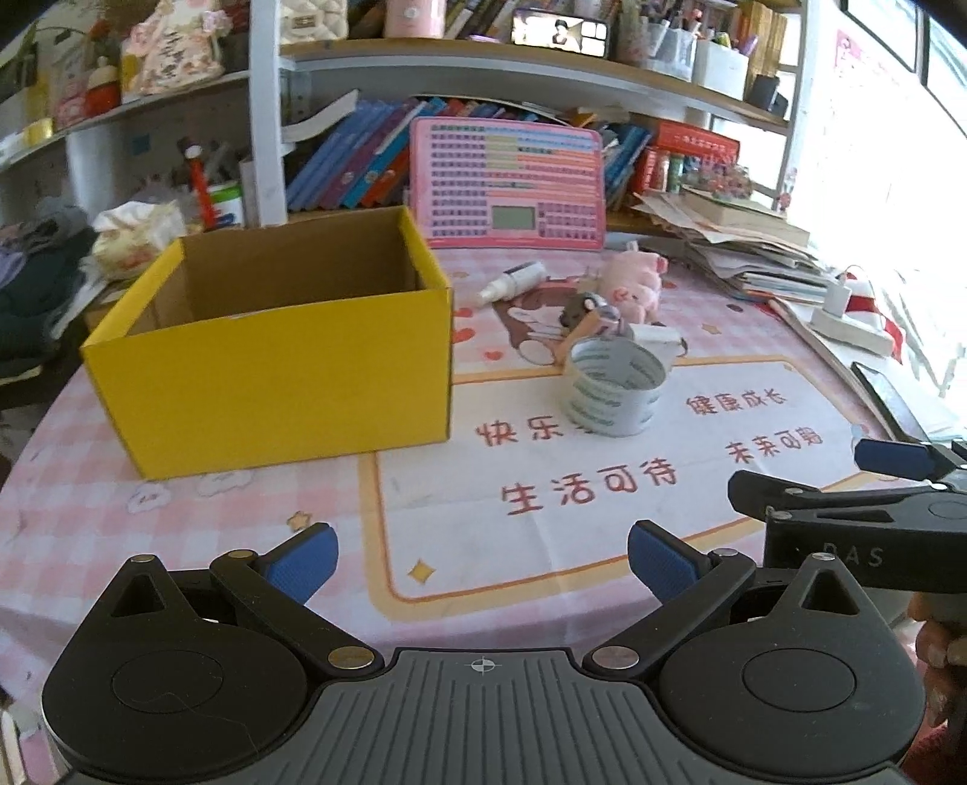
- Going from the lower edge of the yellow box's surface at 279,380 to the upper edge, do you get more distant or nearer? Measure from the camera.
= nearer
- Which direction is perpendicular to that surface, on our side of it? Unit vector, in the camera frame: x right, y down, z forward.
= (0.26, 0.60, -0.76)
